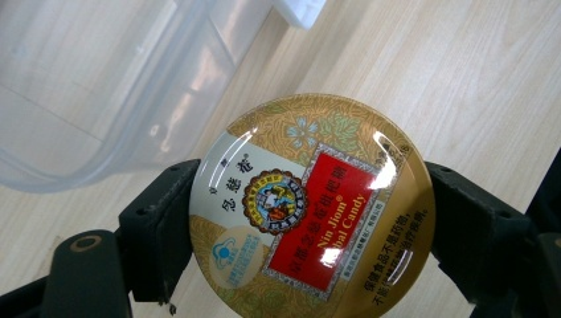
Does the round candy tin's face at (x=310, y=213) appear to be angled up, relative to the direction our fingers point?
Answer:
Yes.
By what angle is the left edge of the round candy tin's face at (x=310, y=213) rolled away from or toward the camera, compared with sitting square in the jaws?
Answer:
2 degrees away.
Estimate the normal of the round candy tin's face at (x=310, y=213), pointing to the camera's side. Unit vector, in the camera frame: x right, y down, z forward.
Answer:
x=-0.04, y=0.04, z=-1.00
